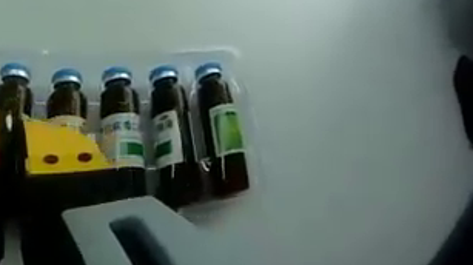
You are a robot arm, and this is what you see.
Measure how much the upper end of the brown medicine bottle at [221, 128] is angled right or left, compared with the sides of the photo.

11 deg left

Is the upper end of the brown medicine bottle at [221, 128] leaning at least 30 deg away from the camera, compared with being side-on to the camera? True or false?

false

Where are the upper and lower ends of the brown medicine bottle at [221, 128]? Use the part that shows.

[206, 63] and [232, 194]

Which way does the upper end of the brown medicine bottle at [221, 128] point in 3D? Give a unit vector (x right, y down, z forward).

(-0.27, -0.91, 0.30)

